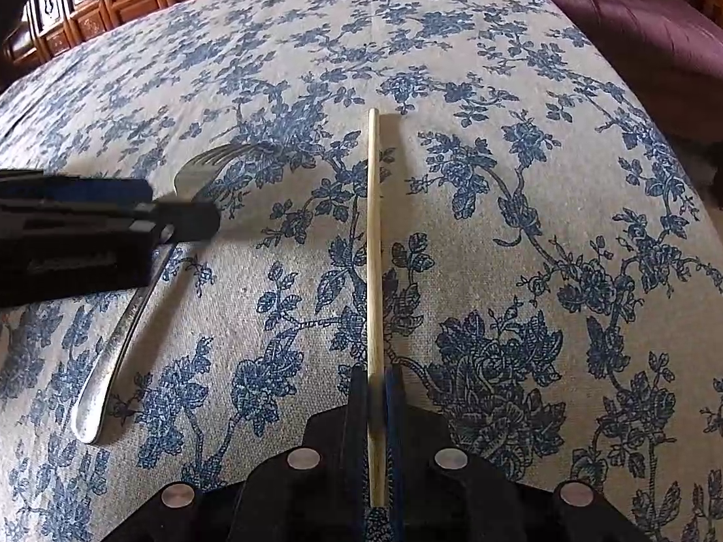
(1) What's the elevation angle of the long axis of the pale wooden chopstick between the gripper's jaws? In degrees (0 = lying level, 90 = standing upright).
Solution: 1°
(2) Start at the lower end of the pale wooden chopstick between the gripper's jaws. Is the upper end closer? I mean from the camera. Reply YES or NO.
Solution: NO
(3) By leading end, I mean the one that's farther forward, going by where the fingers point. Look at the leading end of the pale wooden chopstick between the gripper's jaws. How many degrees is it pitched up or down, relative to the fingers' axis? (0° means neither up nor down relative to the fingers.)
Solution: up by 41°
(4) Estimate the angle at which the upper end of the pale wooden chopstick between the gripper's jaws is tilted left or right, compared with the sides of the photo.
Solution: left by 1°
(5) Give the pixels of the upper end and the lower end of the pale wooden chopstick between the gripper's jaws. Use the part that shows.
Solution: (372, 108) and (378, 507)
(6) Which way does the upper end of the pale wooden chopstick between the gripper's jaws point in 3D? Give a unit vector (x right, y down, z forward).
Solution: (0.01, -0.81, 0.59)
